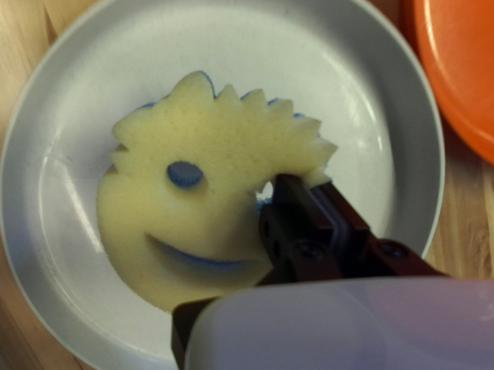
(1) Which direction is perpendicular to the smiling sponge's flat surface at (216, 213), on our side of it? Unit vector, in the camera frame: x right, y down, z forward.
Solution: (0.13, 0.33, -0.94)
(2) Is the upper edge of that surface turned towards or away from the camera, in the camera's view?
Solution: Towards.
